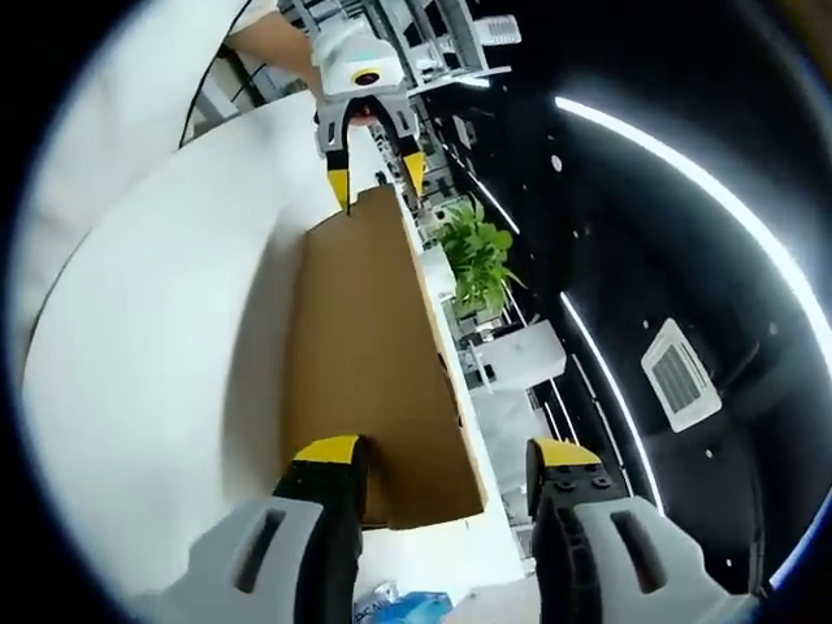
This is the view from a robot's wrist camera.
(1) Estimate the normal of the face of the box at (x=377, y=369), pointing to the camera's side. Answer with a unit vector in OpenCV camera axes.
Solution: x=-0.43, y=-0.52, z=-0.74
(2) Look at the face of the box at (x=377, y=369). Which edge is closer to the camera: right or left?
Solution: right
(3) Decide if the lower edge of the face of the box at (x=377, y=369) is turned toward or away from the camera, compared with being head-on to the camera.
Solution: toward
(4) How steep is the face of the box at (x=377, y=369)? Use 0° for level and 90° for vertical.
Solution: 86 degrees
